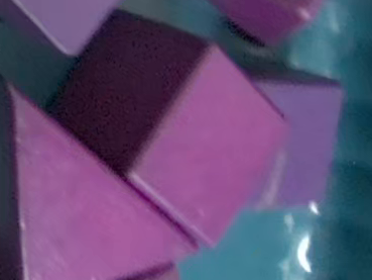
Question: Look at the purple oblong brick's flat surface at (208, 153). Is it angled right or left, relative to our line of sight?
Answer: right

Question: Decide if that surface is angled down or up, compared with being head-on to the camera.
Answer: down

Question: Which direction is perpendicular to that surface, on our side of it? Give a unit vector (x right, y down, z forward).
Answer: x=0.67, y=0.33, z=-0.67

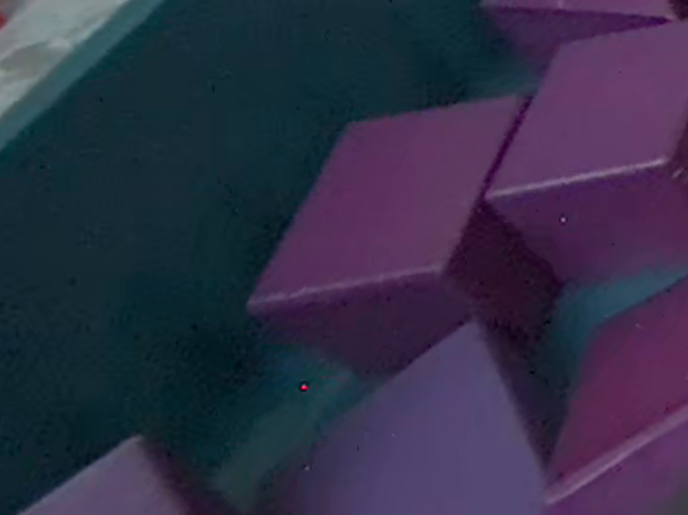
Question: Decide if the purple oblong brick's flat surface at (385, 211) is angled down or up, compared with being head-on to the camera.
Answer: up

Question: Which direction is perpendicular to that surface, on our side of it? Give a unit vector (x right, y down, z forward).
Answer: x=-0.54, y=-0.50, z=-0.68

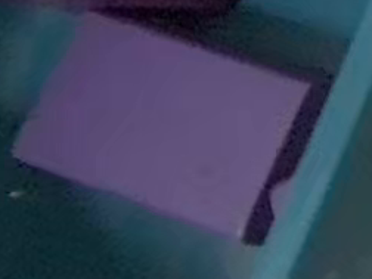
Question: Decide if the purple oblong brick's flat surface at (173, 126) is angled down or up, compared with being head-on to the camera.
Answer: up

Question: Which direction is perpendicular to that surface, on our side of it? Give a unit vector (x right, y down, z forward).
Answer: x=-0.78, y=-0.18, z=-0.60

